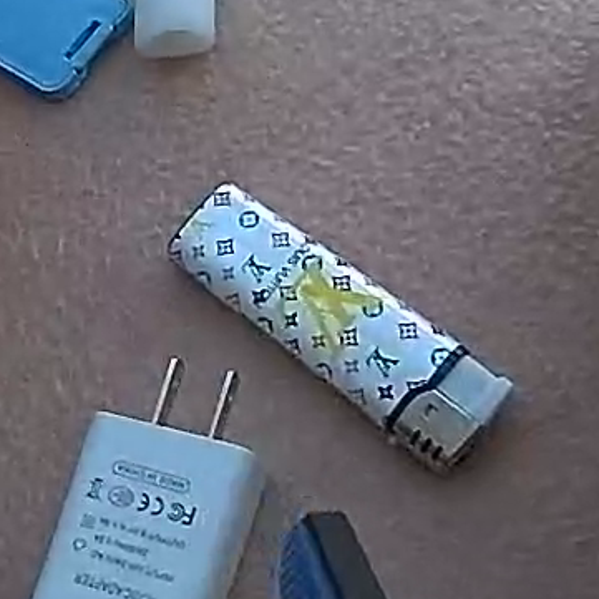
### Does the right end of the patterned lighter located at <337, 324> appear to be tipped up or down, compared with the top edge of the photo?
Down

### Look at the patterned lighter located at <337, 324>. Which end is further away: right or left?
The left end

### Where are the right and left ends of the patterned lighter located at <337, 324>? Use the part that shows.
<486, 434> and <187, 215>

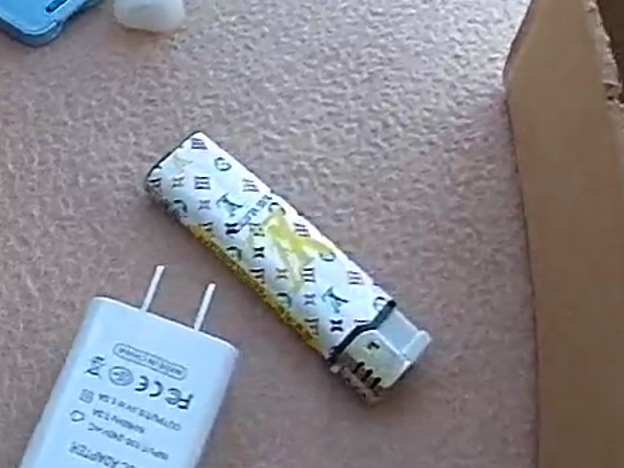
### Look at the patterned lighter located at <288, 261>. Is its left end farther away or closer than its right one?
Farther away

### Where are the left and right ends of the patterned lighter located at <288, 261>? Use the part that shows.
<166, 151> and <403, 377>

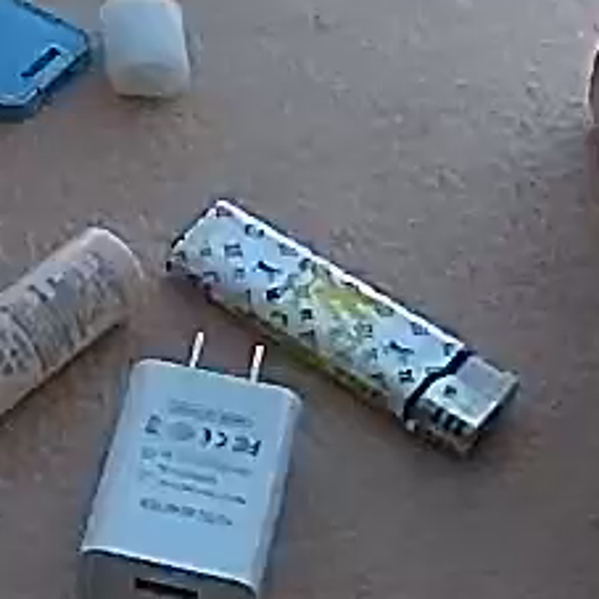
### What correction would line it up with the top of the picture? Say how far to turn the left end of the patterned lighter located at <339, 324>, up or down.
Turn it down by 33 degrees

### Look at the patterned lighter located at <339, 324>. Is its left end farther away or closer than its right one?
Farther away

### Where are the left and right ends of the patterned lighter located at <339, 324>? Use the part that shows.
<183, 224> and <495, 425>

